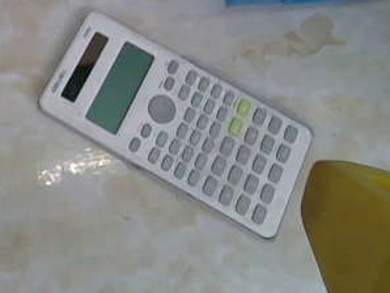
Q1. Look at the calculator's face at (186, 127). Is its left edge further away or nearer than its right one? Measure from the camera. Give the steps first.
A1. Normal (right, down, forward): (0.31, -0.06, -0.95)
Result: nearer

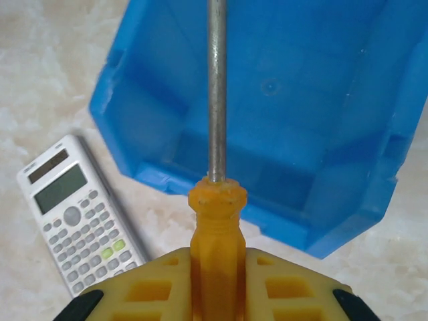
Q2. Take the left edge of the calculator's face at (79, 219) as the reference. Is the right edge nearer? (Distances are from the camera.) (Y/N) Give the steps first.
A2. Normal (right, down, forward): (-0.20, -0.10, -0.97)
Result: Y

